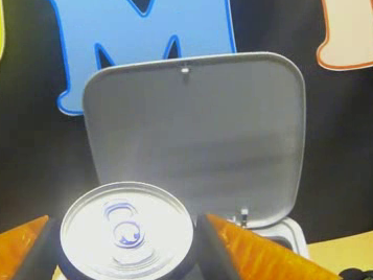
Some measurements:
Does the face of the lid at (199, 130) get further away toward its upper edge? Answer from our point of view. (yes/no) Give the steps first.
Normal (right, down, forward): (-0.07, 0.41, -0.91)
Result: no
